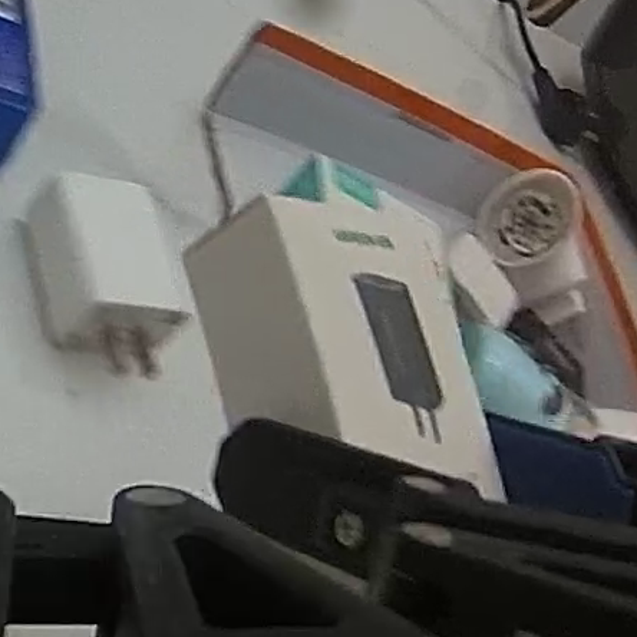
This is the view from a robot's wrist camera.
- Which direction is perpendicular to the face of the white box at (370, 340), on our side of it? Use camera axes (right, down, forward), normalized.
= x=0.73, y=-0.41, z=-0.55
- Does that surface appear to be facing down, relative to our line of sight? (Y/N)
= N
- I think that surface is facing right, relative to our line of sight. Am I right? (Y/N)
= Y
